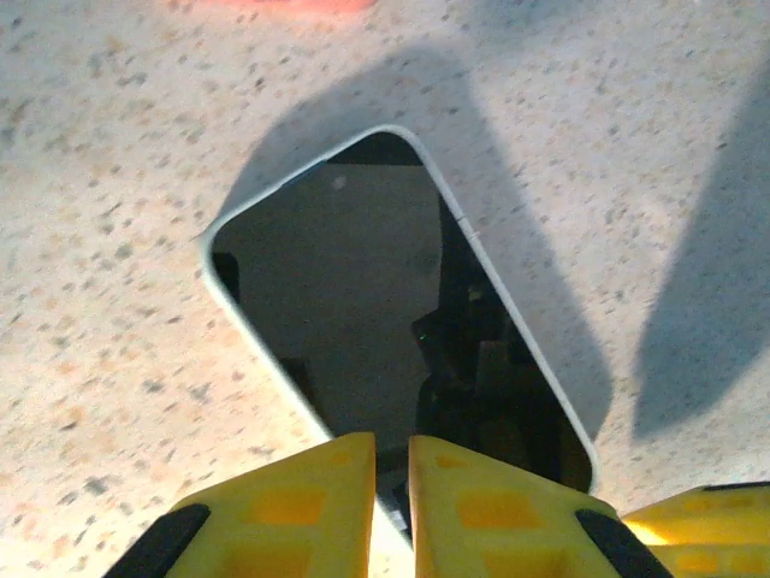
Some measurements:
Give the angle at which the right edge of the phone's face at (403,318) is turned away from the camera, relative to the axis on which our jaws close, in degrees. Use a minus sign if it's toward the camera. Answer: 22
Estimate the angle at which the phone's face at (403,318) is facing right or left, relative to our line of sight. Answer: 23 degrees right.
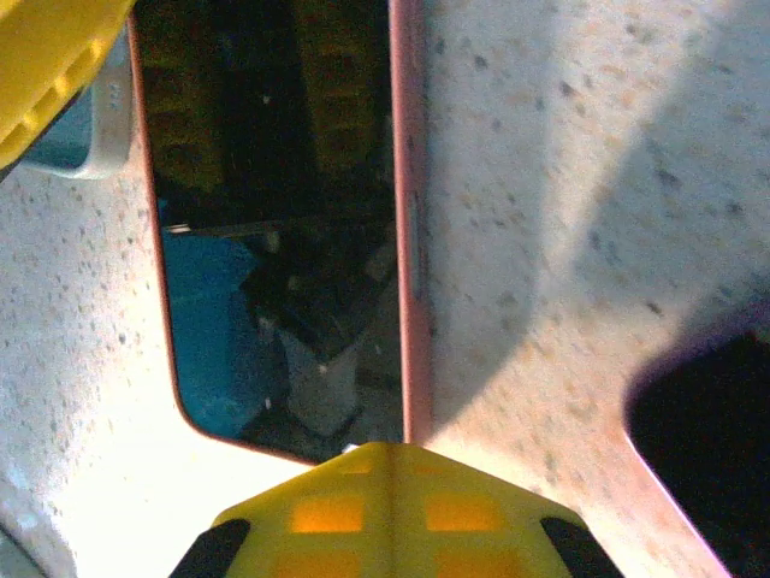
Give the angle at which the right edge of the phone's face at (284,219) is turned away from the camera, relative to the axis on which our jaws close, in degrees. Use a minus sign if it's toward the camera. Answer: -26
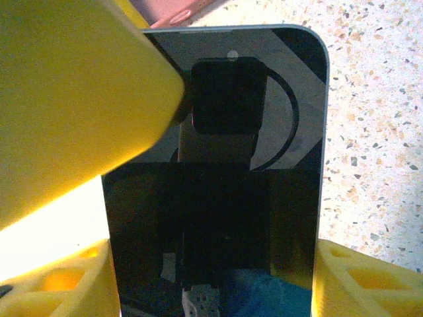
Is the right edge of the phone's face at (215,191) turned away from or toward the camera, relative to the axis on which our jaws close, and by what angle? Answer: 0 degrees.
